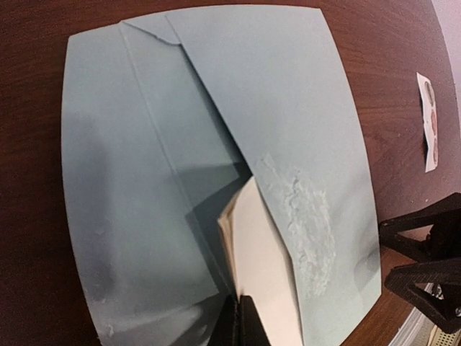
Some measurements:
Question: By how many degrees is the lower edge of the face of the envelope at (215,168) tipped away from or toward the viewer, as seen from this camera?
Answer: 1 degree away

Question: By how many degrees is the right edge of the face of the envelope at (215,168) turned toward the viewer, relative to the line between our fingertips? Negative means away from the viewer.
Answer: -31

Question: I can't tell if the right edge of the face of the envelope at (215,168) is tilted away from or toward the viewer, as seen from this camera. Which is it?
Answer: Away

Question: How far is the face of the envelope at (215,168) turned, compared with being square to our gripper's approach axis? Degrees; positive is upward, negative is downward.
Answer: 21

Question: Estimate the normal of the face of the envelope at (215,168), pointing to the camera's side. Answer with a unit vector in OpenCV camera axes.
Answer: [0.48, 0.03, -0.87]

